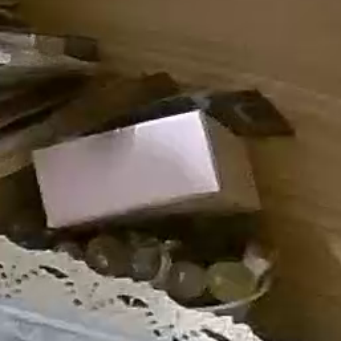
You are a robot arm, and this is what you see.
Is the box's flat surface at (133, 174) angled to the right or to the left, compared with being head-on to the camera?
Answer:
left
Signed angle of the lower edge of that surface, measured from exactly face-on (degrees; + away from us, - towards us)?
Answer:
-2
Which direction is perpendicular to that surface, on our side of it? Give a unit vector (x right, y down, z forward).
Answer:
x=-0.30, y=-0.04, z=-0.95
